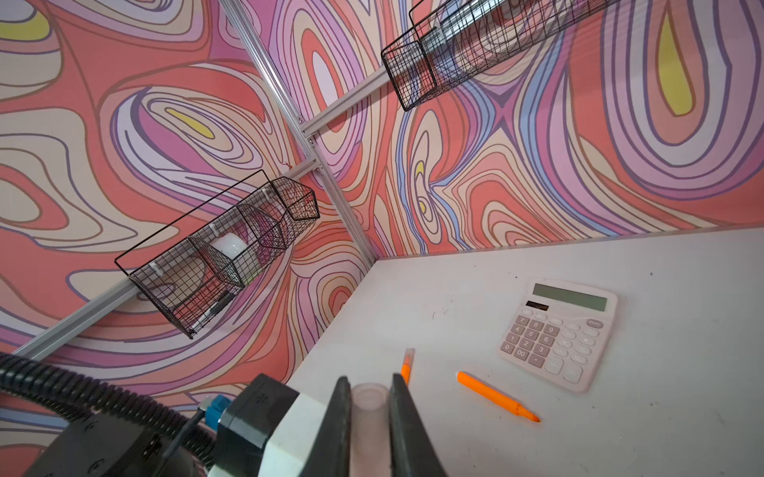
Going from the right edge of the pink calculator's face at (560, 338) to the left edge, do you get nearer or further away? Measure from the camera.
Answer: Further away.
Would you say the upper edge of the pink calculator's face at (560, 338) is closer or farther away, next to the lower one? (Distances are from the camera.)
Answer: Farther away.
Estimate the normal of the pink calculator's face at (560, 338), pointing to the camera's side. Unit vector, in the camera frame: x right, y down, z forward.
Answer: (-0.55, -0.72, -0.42)
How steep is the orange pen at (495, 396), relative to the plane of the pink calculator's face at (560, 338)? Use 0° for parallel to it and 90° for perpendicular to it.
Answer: 2 degrees.
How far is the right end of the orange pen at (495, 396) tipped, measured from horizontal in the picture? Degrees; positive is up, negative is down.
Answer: -30
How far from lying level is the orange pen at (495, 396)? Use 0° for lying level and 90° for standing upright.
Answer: 2 degrees.
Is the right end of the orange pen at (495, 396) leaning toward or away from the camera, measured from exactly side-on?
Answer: Toward.
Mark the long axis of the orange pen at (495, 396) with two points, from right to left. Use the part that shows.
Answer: (540, 422) and (456, 374)
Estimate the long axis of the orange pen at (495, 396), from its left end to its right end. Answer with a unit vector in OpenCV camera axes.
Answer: (0.61, 0.05, -0.79)
